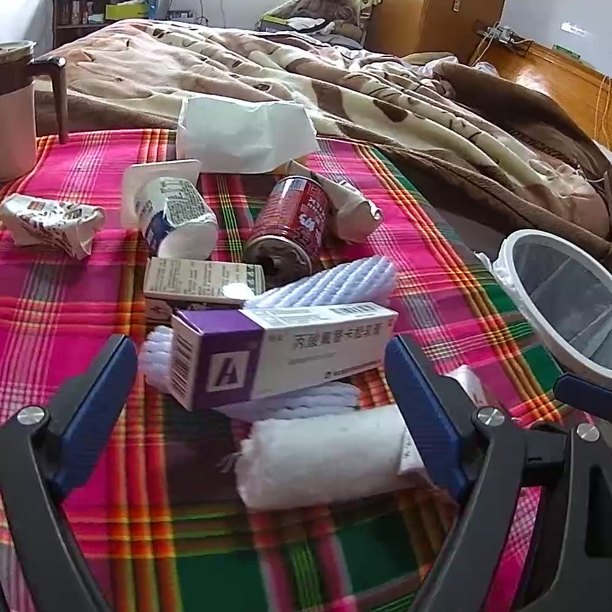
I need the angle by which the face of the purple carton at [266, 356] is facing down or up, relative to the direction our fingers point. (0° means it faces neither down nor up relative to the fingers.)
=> 4 degrees up.
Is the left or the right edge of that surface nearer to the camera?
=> Left.
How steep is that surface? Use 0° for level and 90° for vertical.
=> 63 degrees.
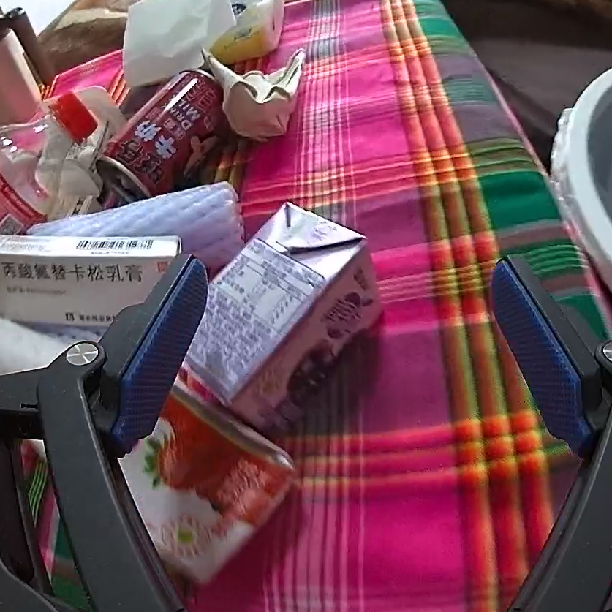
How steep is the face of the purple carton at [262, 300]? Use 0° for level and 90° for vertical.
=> 5 degrees.
